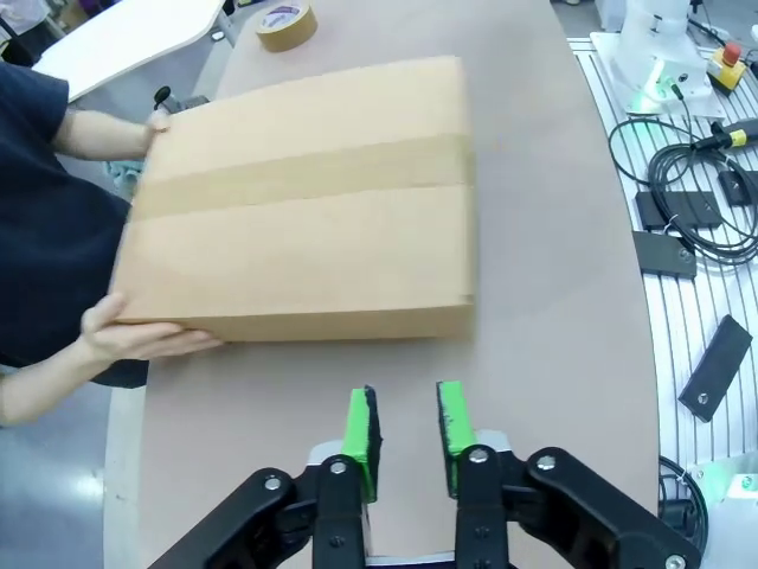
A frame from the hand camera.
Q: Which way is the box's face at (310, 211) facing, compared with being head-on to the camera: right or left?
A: Left.
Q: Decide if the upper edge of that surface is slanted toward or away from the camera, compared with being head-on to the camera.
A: Away from the camera.
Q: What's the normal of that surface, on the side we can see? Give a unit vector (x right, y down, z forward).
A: (-0.25, -0.31, -0.92)
